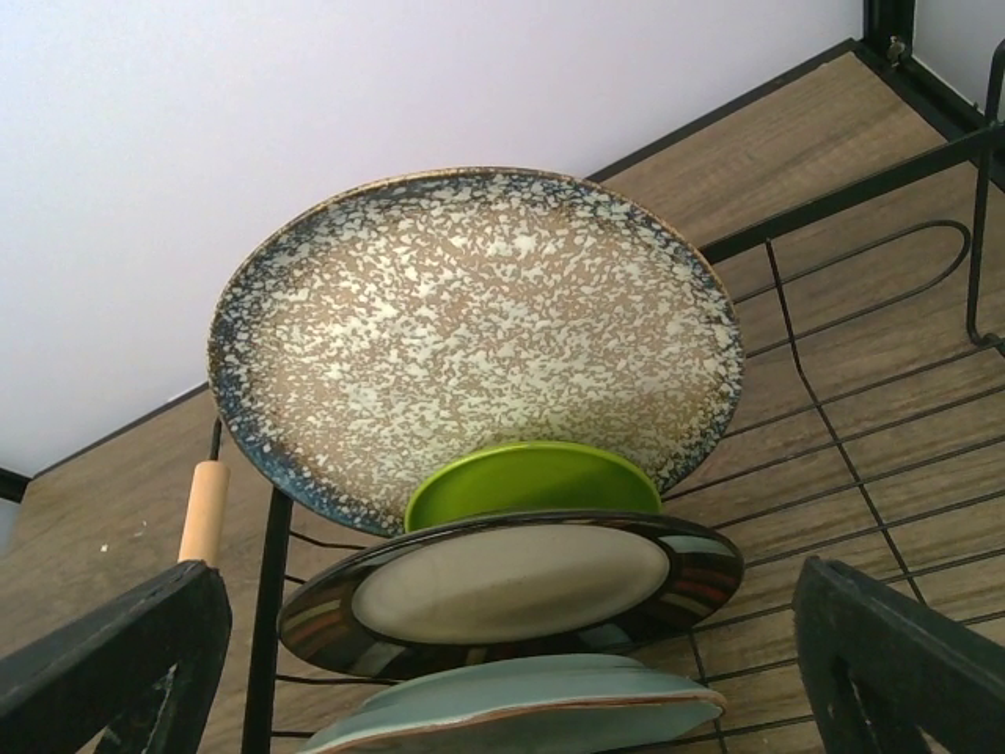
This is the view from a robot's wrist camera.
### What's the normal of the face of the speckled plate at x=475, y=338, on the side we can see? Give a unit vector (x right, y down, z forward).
x=0.05, y=0.71, z=-0.70

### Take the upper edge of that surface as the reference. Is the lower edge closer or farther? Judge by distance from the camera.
farther

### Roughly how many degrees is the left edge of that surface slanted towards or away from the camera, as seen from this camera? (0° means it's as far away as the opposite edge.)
1° towards the camera

